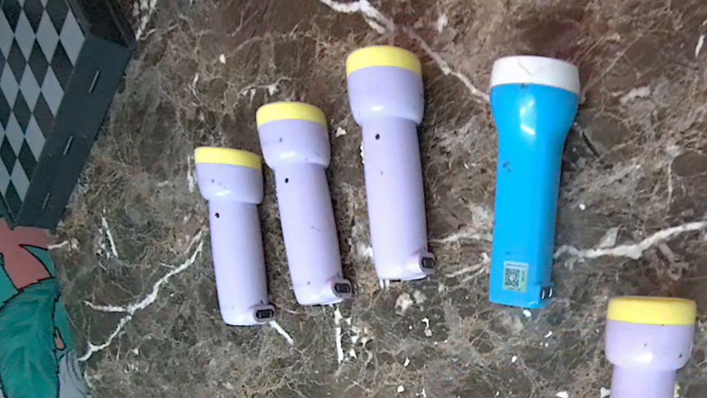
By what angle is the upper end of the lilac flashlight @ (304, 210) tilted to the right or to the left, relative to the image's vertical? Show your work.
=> Ends: upper (285, 102); lower (321, 305)
Result: 10° to the left
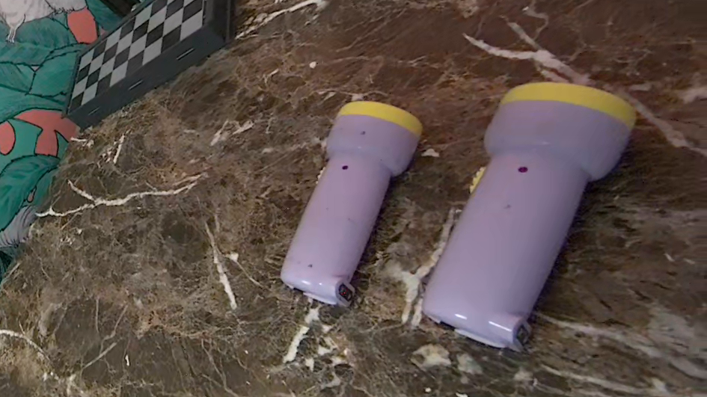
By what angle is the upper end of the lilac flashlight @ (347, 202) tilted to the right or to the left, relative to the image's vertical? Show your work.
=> Ends: upper (388, 104); lower (307, 294)
Result: 23° to the right
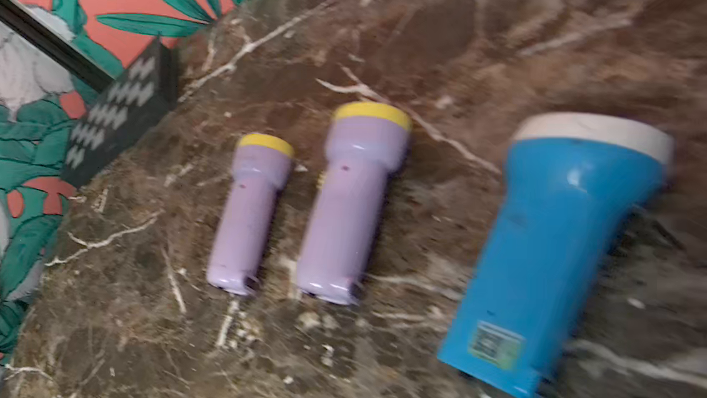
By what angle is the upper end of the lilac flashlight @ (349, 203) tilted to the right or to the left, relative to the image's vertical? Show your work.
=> Ends: upper (379, 103); lower (320, 298)
Result: 17° to the right
